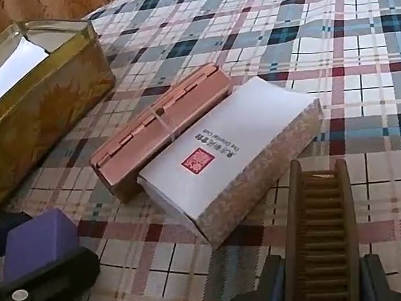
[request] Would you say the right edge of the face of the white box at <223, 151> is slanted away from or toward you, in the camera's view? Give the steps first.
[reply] Normal (right, down, forward): x=-0.32, y=-0.64, z=-0.70
Result: toward
